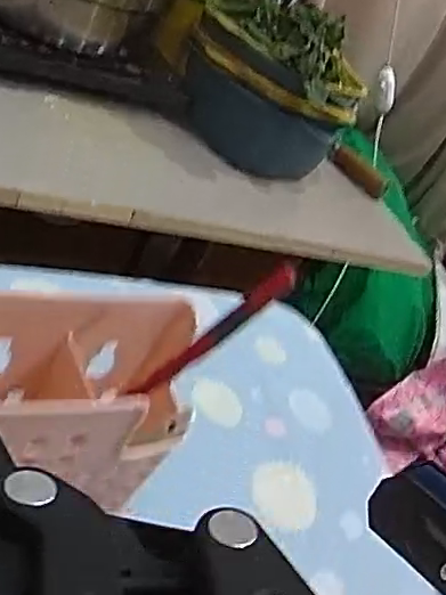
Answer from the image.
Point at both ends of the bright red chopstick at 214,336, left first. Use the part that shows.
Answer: 128,400 and 296,267
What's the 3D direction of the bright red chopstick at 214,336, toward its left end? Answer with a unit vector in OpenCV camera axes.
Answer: (-0.78, 0.59, 0.20)
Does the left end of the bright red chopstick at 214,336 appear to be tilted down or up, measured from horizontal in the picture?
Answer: down
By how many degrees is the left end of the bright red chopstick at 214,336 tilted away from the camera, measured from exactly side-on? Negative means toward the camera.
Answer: 14
